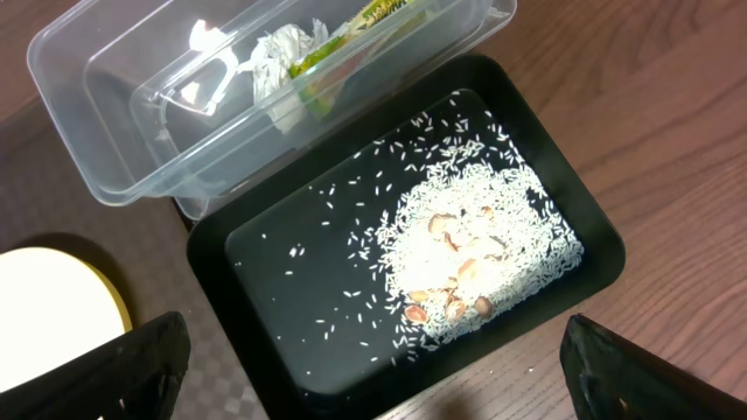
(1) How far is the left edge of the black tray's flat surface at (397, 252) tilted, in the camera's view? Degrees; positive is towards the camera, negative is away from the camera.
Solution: -4
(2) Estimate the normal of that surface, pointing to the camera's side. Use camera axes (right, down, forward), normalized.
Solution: [-0.14, -0.09, -0.99]
